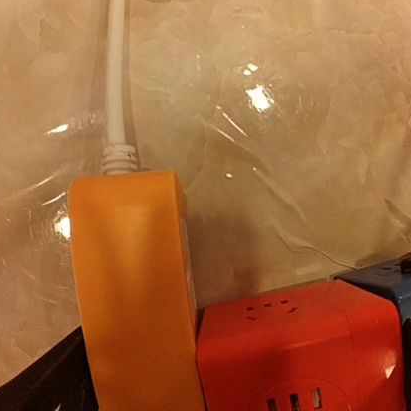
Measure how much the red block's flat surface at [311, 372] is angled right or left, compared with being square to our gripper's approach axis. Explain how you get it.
Normal (right, down, forward): x=-0.07, y=-0.13, z=-0.99
Fingers: x=0.09, y=-0.52, z=0.85
Result: right by 3°
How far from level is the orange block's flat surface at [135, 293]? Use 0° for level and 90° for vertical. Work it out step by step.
Normal (right, down, forward): x=0.02, y=-0.13, z=-0.99
Up: x=0.19, y=-0.10, z=-0.98
Result: 10°
